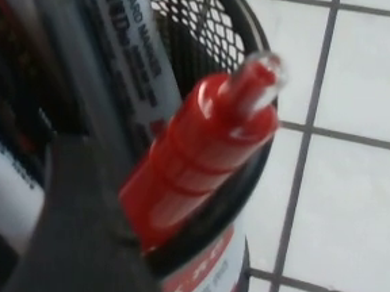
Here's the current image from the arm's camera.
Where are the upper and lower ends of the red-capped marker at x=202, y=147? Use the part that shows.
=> x=280, y=58 and x=127, y=235
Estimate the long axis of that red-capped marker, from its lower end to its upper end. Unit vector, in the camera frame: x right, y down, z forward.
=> (0.41, -0.49, -0.77)
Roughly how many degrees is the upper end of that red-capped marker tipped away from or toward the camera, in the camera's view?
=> 51 degrees toward
